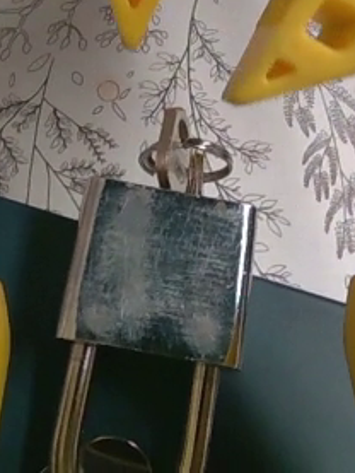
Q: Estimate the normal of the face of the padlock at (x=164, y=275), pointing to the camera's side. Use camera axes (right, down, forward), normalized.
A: x=0.12, y=-0.19, z=-0.98
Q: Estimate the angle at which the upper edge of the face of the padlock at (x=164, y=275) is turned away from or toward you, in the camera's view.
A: Away from me by 8 degrees
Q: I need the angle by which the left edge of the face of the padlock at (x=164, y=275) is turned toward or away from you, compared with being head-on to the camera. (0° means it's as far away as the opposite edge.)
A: Toward me by 6 degrees
